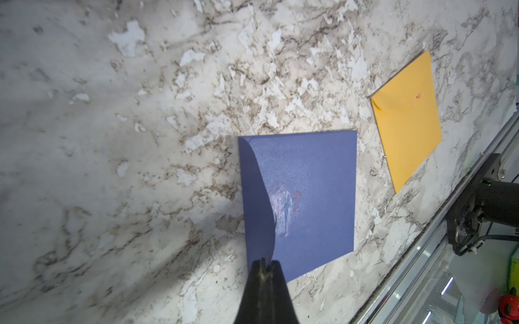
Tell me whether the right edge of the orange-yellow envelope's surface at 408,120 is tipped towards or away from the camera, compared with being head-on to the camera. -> Away
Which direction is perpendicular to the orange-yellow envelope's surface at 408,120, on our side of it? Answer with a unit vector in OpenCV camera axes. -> (0.43, 0.11, -0.90)
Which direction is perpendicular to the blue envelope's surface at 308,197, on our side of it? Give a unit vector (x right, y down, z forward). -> (0.43, 0.09, -0.90)
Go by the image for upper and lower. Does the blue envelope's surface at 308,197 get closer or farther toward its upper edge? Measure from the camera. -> Closer
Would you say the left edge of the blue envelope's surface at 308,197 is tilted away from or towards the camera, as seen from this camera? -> Towards
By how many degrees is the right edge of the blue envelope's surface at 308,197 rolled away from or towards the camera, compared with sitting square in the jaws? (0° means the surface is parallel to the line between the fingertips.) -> 26° away
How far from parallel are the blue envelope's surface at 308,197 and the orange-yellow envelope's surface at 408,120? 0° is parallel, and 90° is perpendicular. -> 1°
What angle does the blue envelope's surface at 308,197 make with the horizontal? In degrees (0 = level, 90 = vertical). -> 0°
